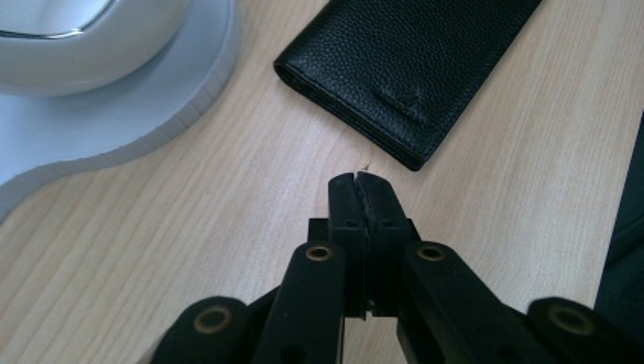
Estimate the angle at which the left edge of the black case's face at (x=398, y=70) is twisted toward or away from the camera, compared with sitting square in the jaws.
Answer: 1° toward
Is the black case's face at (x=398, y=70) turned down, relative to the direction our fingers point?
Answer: No
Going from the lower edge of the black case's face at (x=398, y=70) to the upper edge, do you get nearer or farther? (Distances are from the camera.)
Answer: Farther
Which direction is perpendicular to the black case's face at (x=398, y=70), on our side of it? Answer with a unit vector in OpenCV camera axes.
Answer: (0.02, -0.27, -0.96)
